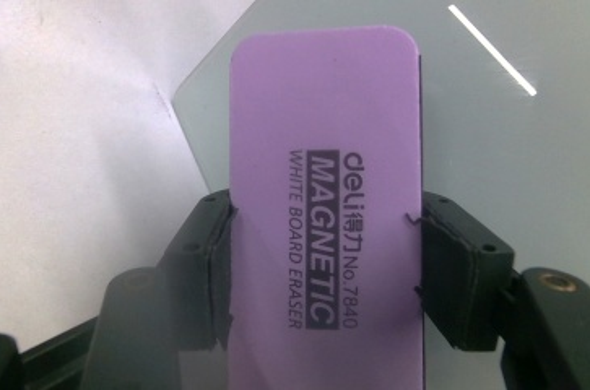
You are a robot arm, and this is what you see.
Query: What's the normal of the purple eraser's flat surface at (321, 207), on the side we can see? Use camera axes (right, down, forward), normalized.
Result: (-0.10, -0.07, -0.99)
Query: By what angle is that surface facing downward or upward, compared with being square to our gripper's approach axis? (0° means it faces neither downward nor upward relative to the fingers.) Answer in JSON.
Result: {"direction": "up", "degrees": 22}
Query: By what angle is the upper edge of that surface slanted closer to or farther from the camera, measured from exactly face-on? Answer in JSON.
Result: {"direction": "farther", "degrees": 2}
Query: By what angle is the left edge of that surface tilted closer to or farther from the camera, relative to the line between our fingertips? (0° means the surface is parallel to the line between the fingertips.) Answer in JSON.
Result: {"direction": "farther", "degrees": 7}
